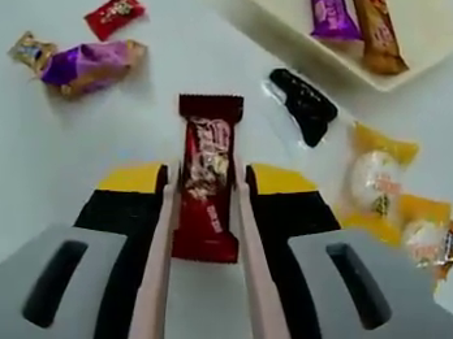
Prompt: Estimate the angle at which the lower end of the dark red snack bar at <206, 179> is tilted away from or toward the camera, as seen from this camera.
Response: toward the camera by 7 degrees

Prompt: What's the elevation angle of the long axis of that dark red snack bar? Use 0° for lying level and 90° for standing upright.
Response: 0 degrees

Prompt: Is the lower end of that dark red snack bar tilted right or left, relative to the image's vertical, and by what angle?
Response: left by 4 degrees

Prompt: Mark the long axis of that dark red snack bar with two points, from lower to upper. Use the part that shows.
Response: <200, 262> and <212, 94>

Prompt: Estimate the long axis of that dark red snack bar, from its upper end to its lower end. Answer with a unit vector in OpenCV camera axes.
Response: [-0.04, 0.99, -0.14]

